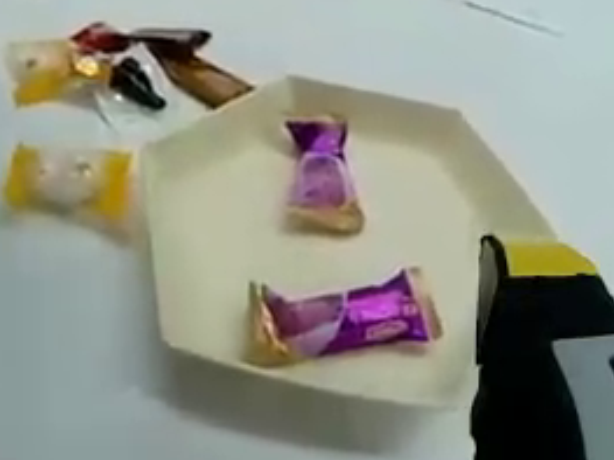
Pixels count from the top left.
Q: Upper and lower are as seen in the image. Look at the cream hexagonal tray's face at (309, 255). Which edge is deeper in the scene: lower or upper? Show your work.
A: Normal (right, down, forward): (0.14, -0.64, -0.76)
Result: the upper edge
